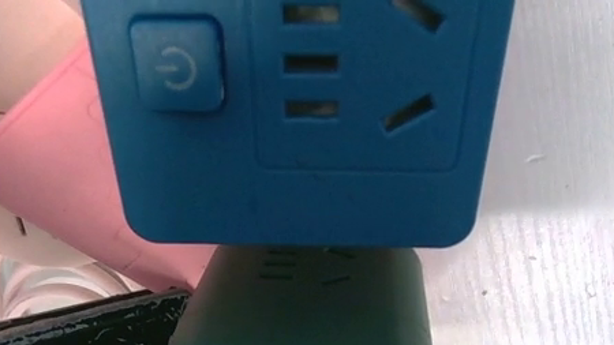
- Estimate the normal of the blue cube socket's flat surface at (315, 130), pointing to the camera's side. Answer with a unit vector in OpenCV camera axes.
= x=-0.06, y=0.31, z=-0.95
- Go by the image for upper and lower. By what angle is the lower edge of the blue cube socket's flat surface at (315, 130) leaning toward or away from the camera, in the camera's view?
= away by 14 degrees
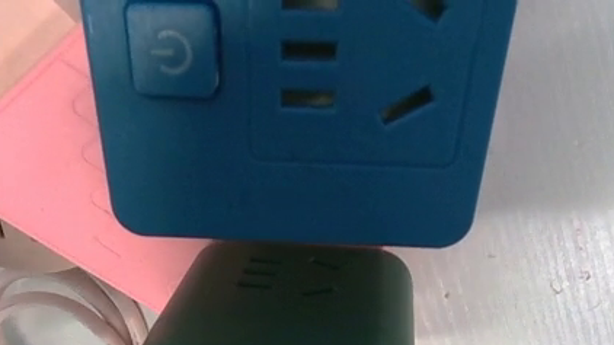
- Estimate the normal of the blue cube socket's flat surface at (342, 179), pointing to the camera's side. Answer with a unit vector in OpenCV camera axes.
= x=-0.15, y=0.17, z=-0.97
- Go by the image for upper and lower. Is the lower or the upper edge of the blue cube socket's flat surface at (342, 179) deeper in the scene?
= lower
